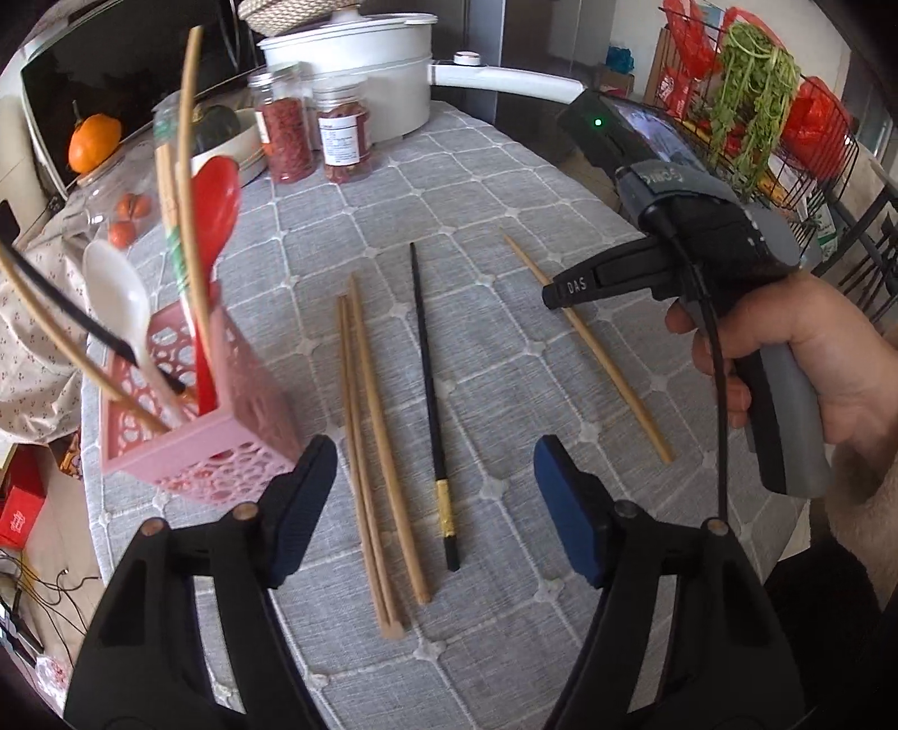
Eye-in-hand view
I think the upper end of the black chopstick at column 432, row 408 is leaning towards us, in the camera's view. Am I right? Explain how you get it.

Ends: upper column 412, row 242; lower column 453, row 571
Axis, lower to upper (right, down, forward): [-0.14, -0.85, 0.51]
Result: No.

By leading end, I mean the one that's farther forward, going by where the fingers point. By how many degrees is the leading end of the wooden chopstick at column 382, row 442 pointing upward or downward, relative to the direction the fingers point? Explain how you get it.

Ends: upper column 351, row 274; lower column 424, row 604
Axis, lower to upper (right, down, forward): [-0.28, -0.83, 0.48]
Fingers: [-0.05, -0.30, 0.95]
Result: 42 deg up.

